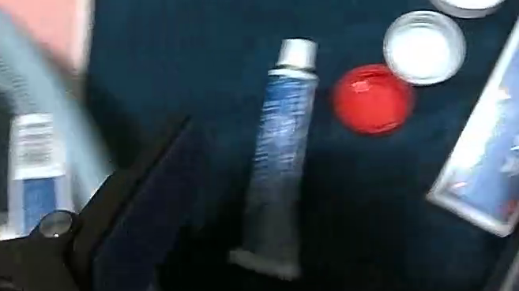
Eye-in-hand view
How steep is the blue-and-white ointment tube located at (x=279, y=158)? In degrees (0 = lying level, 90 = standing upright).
1°
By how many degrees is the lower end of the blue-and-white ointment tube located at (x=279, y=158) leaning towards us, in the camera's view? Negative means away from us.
5
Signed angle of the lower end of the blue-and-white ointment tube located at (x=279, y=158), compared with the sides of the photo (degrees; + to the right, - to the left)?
-8
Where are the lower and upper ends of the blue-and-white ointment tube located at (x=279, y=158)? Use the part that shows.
(x=264, y=277) and (x=298, y=38)
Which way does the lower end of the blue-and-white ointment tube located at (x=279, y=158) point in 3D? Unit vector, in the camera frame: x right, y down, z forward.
[-0.17, 0.98, -0.10]
